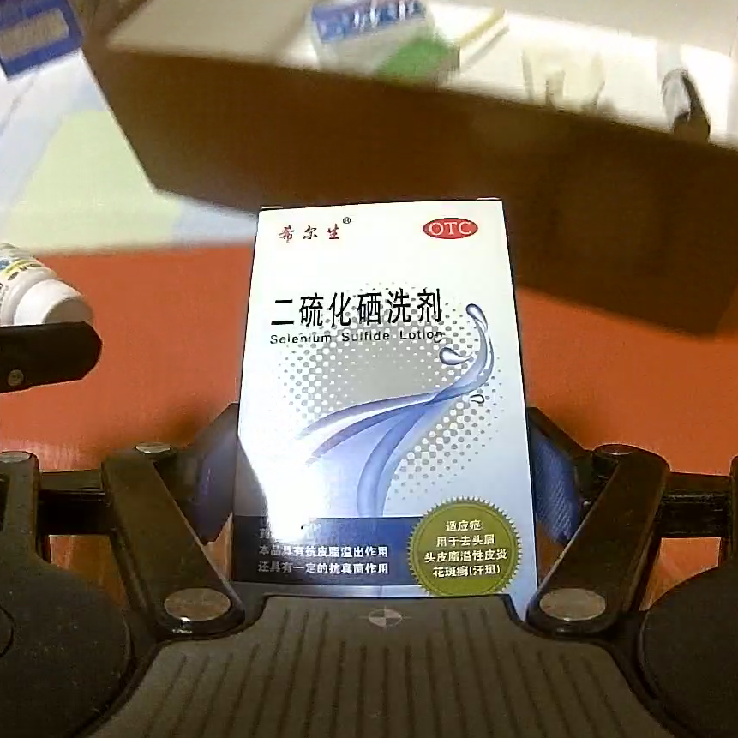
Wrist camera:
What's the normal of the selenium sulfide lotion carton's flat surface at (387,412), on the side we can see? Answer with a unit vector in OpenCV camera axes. x=-0.11, y=-0.37, z=-0.92
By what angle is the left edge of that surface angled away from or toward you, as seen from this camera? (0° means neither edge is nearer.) away by 5 deg
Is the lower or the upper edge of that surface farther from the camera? upper
